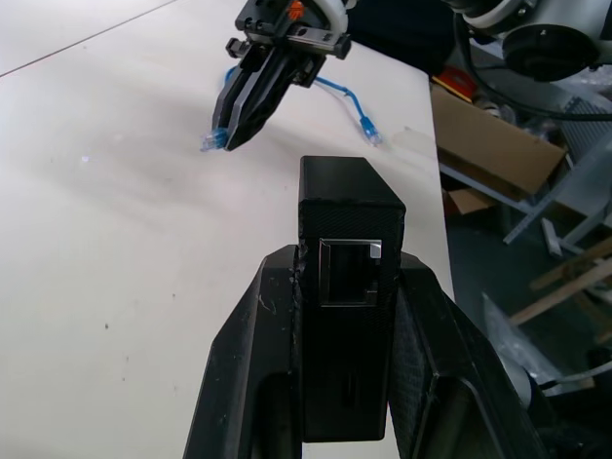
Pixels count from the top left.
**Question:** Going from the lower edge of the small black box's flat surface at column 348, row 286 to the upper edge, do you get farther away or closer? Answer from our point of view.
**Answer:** Closer.

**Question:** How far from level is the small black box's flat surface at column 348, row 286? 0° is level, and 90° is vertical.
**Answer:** 54 deg.

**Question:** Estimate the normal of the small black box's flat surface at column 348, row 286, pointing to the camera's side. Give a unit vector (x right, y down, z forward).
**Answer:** (0.04, 0.13, -0.99)

